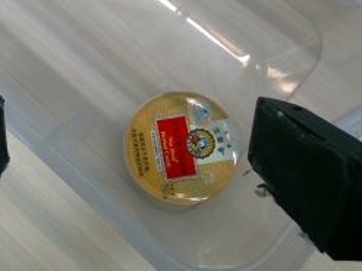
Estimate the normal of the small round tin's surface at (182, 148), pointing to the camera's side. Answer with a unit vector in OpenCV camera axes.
[0.18, 0.00, -0.98]
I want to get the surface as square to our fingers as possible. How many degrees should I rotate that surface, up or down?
turn it down by 25°
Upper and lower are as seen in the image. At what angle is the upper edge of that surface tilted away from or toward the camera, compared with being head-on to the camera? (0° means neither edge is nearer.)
toward the camera by 3°
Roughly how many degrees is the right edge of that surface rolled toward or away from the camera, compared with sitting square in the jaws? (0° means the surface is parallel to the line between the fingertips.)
toward the camera by 4°
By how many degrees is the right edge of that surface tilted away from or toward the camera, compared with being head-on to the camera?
away from the camera by 10°
